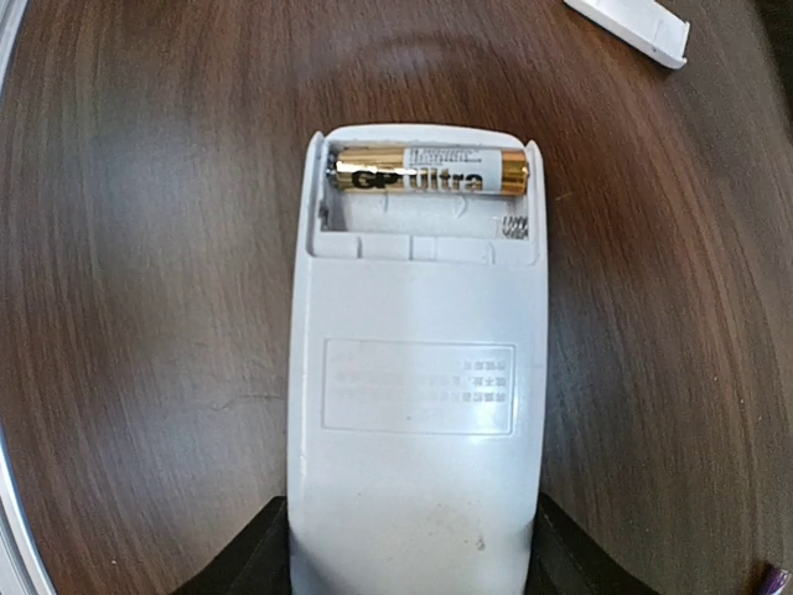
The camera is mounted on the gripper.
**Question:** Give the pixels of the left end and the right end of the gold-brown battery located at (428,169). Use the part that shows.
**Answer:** (328,170) and (528,174)

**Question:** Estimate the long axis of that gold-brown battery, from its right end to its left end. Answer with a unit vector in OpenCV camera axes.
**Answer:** [-1.00, -0.01, 0.04]

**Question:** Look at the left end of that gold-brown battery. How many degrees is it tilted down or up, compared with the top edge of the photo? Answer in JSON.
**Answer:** {"direction": "up", "degrees": 1}

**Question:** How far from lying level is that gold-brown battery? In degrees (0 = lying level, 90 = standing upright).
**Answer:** 3 degrees.

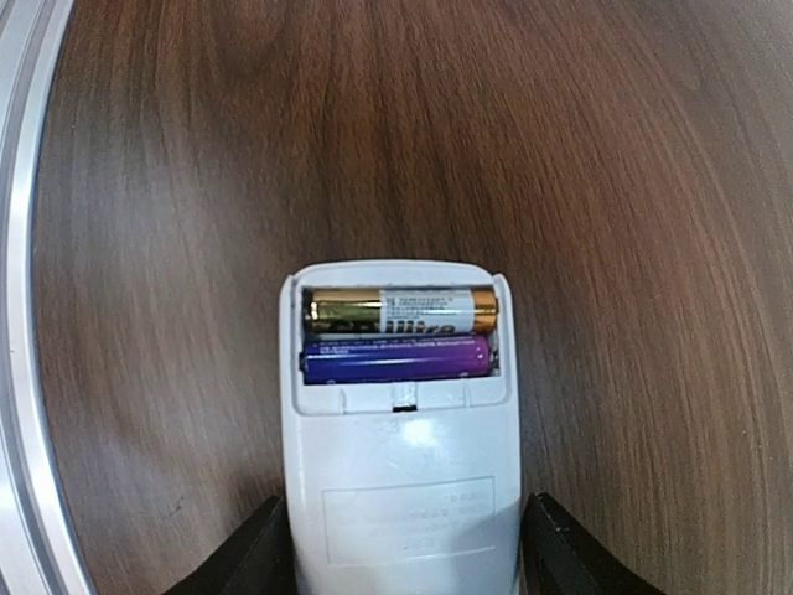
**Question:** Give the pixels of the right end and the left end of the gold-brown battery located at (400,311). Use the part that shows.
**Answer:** (497,310) and (304,312)

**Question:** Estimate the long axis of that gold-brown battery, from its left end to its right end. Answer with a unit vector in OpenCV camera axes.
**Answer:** [0.99, -0.01, 0.10]

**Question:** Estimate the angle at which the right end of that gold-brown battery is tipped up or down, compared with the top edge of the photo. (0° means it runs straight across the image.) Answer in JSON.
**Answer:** {"direction": "up", "degrees": 1}

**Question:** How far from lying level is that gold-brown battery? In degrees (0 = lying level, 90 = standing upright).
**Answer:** 2 degrees.

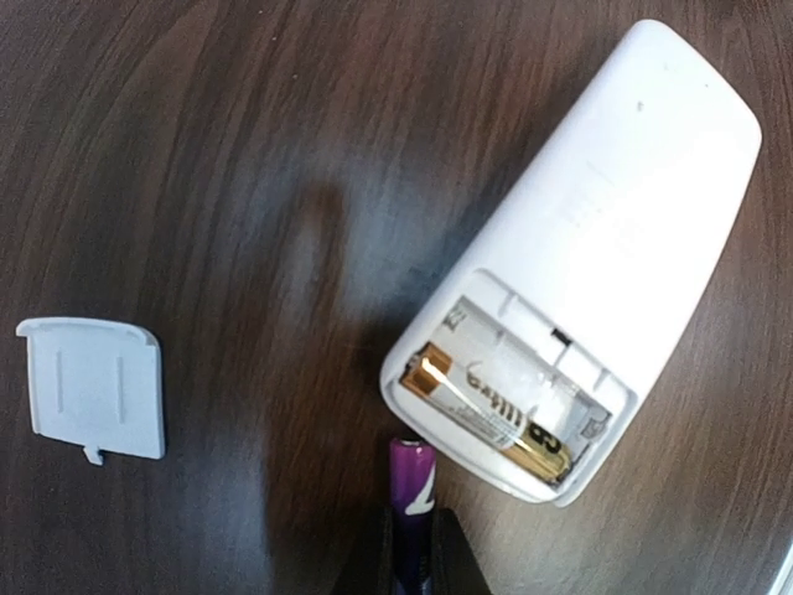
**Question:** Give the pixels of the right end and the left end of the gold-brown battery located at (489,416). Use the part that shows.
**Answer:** (568,473) and (411,358)

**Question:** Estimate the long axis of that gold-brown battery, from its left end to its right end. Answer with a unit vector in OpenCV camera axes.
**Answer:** [0.79, 0.61, 0.04]

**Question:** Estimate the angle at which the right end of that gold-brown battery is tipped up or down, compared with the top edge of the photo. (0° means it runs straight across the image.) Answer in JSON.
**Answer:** {"direction": "down", "degrees": 36}

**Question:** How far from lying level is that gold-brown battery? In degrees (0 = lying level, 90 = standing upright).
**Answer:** 2 degrees.

